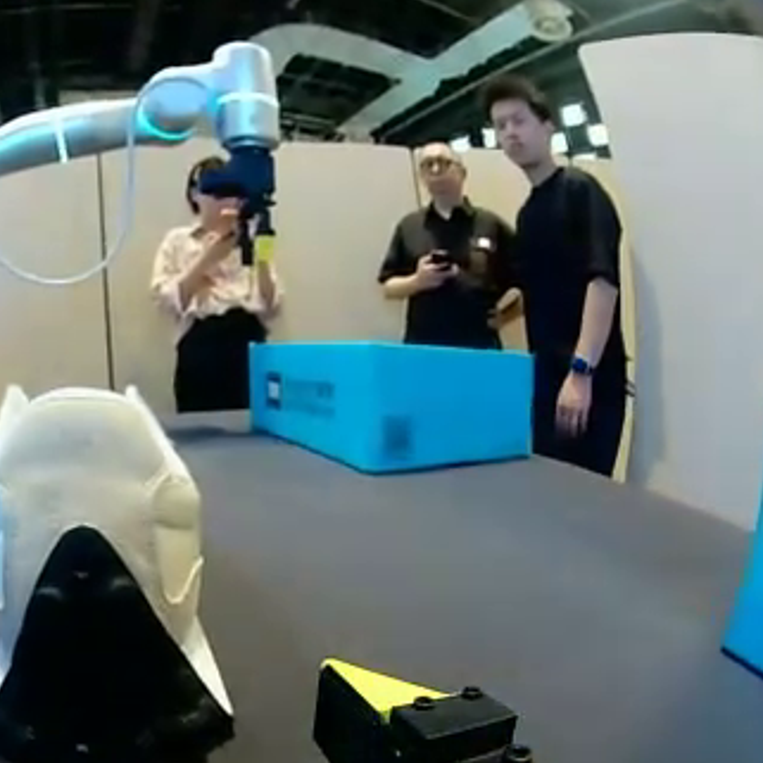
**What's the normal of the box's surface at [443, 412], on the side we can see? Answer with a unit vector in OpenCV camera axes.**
(0.60, 0.07, -0.80)

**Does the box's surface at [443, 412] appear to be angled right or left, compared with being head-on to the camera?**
right

